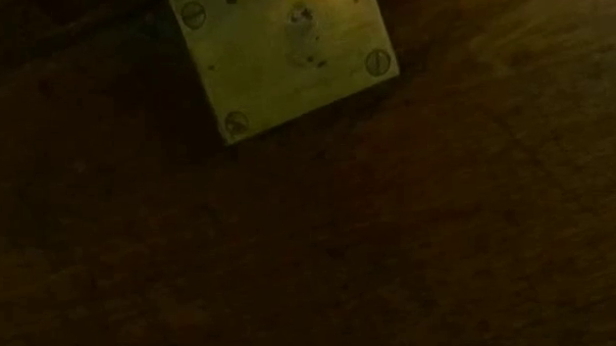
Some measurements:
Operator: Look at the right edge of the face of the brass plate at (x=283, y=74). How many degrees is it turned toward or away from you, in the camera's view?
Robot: 3 deg toward
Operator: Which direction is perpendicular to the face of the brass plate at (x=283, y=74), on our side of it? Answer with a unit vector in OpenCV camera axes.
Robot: (-0.03, 0.11, -0.99)
